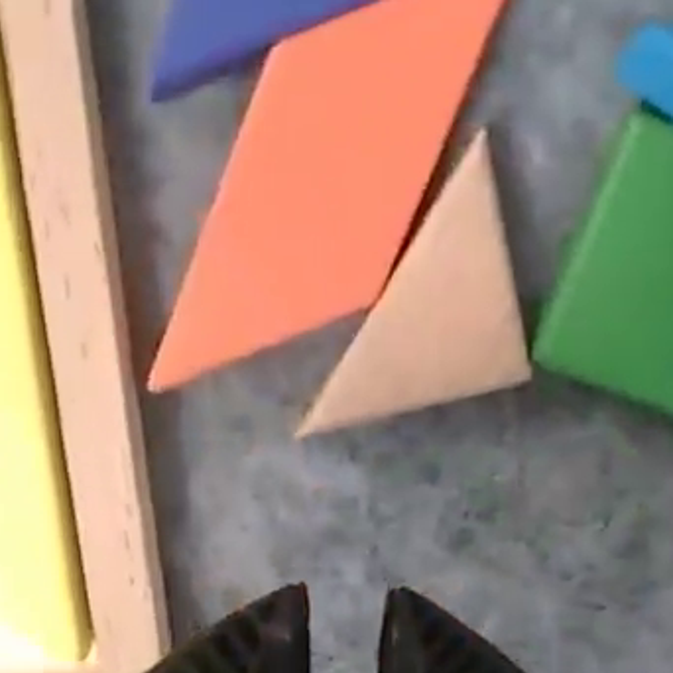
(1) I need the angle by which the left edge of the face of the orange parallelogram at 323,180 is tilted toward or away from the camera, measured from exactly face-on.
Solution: 1 degree away
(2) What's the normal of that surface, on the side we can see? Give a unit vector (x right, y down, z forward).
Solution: (0.00, 0.09, -1.00)
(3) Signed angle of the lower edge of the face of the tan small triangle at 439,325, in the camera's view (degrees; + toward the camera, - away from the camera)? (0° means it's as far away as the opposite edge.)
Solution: -4
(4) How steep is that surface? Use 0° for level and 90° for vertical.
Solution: 3 degrees
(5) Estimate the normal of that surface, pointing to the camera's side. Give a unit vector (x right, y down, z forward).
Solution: (0.00, 0.08, -1.00)
